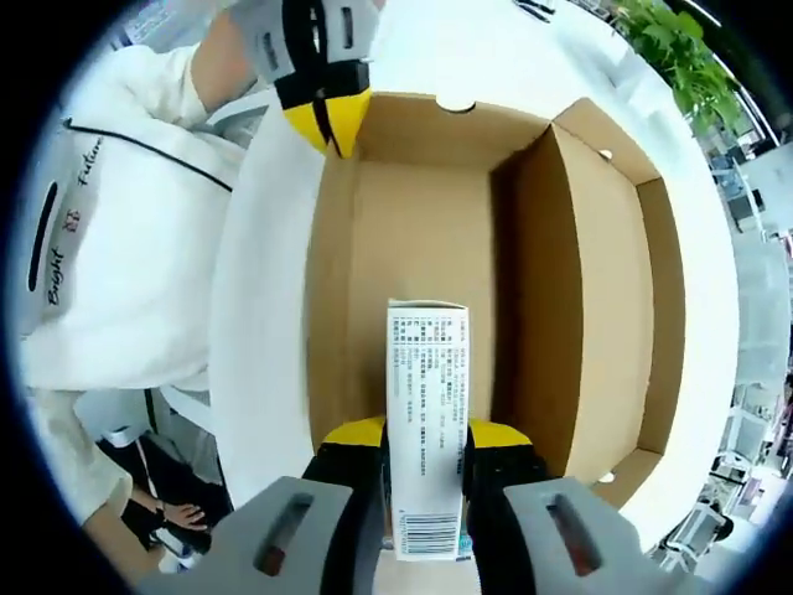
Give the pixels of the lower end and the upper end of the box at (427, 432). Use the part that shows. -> (422, 560) and (429, 300)
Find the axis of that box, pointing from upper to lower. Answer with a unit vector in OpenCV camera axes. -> [-0.02, 0.99, -0.13]
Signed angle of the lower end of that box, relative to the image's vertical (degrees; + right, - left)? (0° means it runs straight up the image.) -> -1
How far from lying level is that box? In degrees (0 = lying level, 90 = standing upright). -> 2 degrees.
